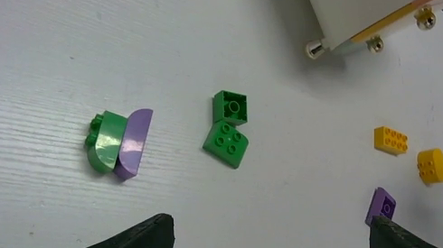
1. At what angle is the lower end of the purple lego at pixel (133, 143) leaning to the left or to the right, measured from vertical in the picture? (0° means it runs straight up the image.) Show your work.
Ends: lower (124, 179); upper (142, 106)
Result: to the left by 14 degrees
